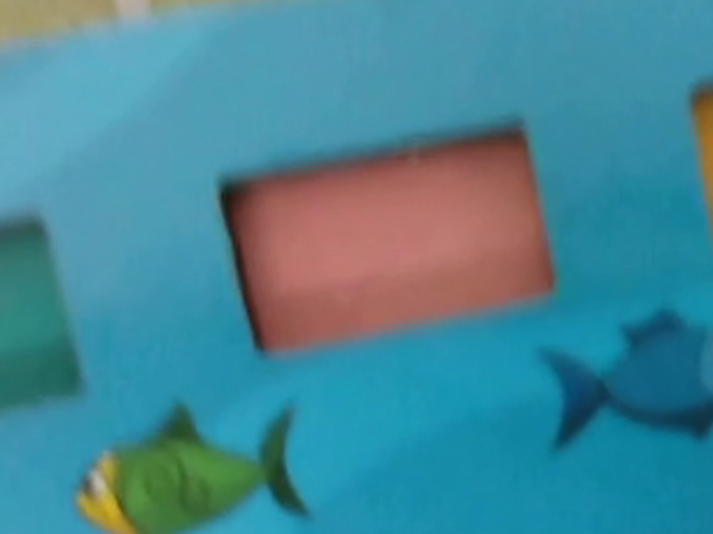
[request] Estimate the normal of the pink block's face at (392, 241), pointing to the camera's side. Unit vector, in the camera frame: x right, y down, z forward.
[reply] x=-0.11, y=-0.05, z=-0.99
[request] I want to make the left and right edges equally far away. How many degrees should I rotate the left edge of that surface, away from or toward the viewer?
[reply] Turn it 5° toward the viewer.
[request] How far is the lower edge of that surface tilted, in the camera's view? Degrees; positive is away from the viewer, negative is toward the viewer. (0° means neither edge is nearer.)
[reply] -4
